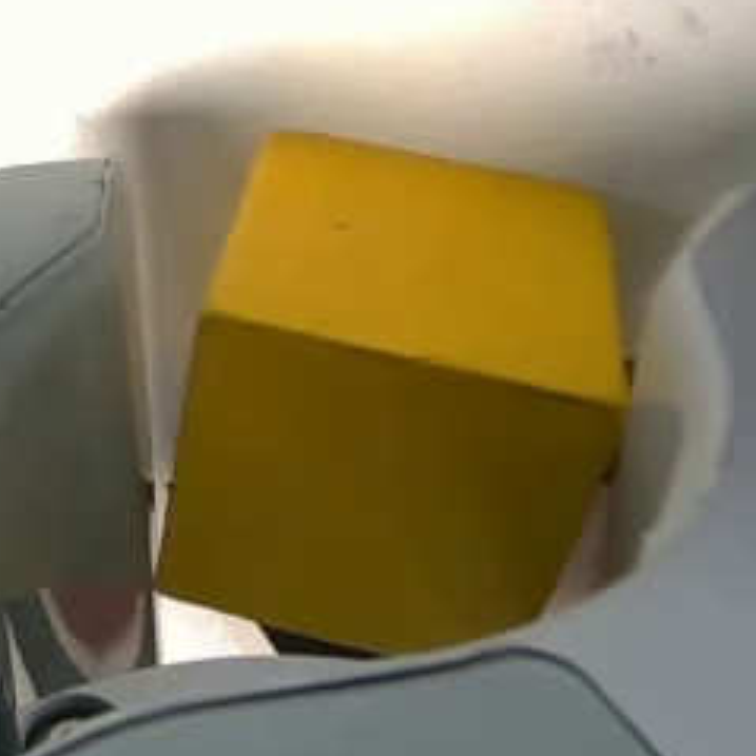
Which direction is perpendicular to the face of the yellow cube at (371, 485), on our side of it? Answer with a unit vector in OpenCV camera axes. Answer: (-0.10, 0.44, -0.89)
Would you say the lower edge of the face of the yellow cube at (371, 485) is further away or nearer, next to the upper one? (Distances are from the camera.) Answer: further away
